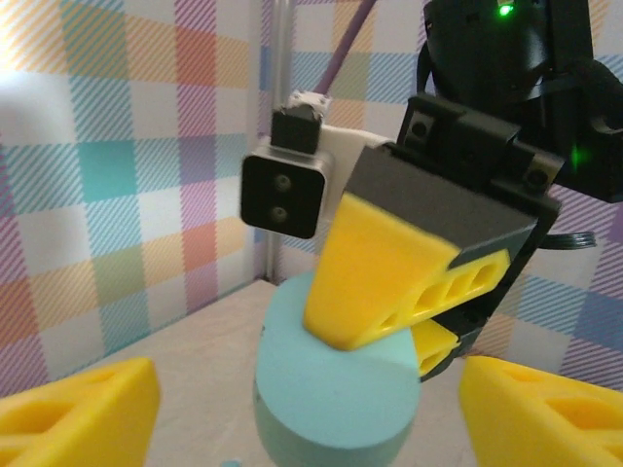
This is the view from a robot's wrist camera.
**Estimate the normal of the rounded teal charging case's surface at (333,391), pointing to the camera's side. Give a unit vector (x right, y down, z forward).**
(0.15, -0.77, -0.62)

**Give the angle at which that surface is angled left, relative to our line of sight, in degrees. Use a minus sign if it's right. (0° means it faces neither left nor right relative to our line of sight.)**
-13

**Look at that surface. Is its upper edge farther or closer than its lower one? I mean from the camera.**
Farther.

